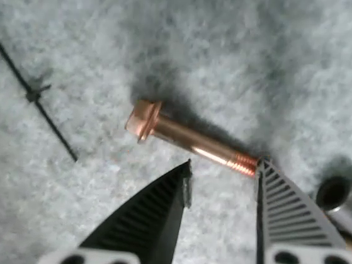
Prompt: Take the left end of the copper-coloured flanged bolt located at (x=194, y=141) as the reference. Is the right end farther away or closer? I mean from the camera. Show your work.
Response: Ends: right (x=256, y=170); left (x=131, y=112)
Axis, left to right (right, down, forward): (0.91, 0.41, 0.08)
Result: farther away

